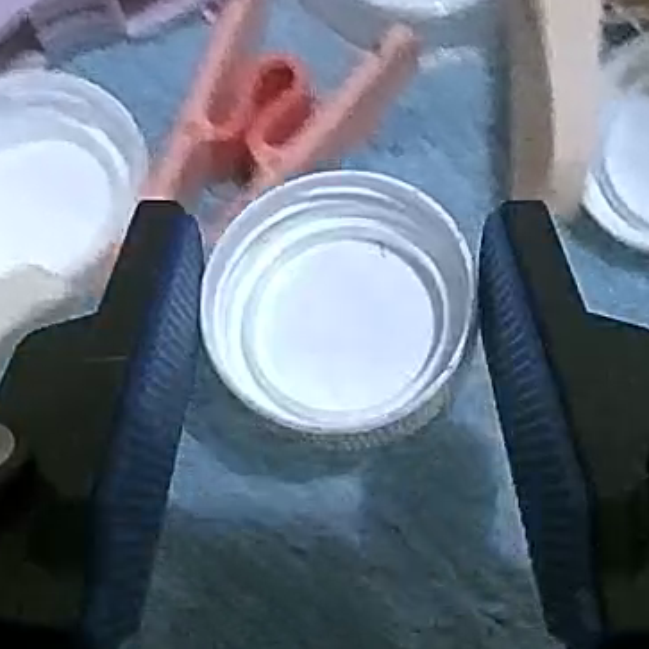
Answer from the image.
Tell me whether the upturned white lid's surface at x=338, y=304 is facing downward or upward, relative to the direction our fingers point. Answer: up
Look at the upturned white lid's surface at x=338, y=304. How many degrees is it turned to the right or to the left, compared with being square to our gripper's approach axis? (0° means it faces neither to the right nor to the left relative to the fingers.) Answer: 6° left
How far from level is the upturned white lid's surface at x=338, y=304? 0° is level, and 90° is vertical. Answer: 11°
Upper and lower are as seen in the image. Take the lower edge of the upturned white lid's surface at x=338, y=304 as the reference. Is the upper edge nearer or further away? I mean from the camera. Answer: further away
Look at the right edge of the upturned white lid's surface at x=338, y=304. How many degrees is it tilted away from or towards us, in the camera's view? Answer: 4° towards
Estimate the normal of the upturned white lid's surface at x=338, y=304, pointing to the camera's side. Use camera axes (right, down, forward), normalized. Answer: x=-0.08, y=-0.19, z=-0.98
